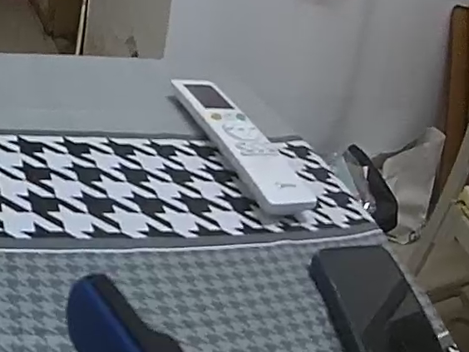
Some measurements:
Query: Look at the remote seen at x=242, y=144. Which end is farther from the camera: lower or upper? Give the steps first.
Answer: Ends: lower x=299, y=221; upper x=179, y=72
Axis, upper to lower (right, down, forward): x=0.45, y=0.57, z=-0.68
Result: the upper end
